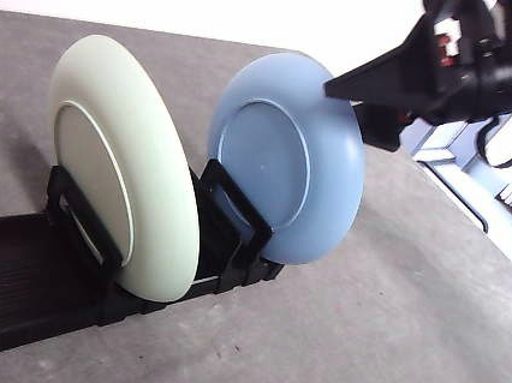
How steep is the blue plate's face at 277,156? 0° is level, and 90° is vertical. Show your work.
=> Normal (right, down, forward): x=-0.75, y=0.12, z=-0.65
Up: x=0.46, y=-0.73, z=-0.51
Result: 84°
